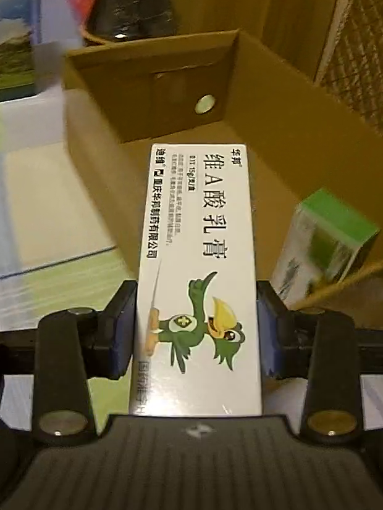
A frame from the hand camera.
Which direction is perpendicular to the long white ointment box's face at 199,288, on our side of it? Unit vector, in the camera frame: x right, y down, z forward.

x=-0.01, y=-0.51, z=-0.86

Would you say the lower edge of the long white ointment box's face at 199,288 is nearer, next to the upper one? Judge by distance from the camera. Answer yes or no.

Yes.

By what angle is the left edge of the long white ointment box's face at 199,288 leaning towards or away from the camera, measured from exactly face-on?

0°.

